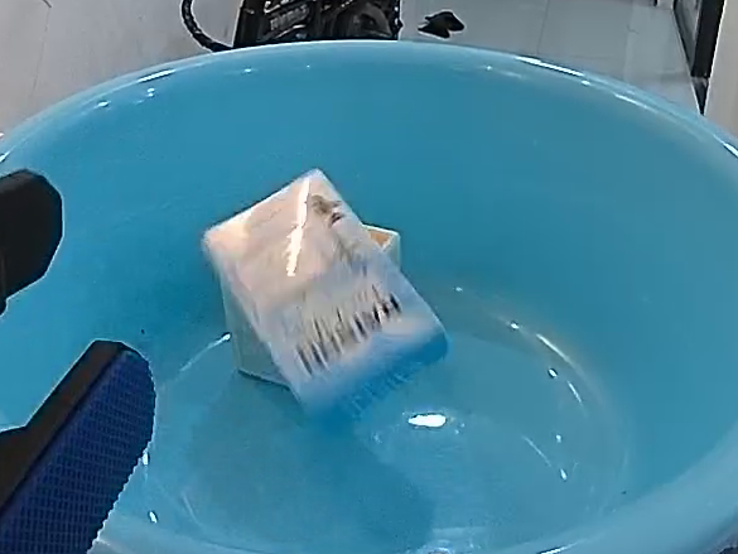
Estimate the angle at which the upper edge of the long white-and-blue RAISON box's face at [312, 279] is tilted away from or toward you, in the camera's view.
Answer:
Away by 23 degrees
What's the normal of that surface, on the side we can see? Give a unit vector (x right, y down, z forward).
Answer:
x=-0.04, y=-0.39, z=-0.92
